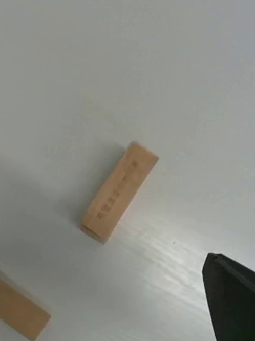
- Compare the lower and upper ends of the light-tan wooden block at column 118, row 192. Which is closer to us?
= lower
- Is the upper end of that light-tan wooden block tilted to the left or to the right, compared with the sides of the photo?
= right
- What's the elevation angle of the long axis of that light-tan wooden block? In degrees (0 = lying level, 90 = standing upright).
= 6°
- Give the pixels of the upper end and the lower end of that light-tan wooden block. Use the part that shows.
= column 145, row 148 and column 91, row 236
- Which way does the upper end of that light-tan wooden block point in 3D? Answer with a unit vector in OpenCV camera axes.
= (0.51, -0.82, 0.26)
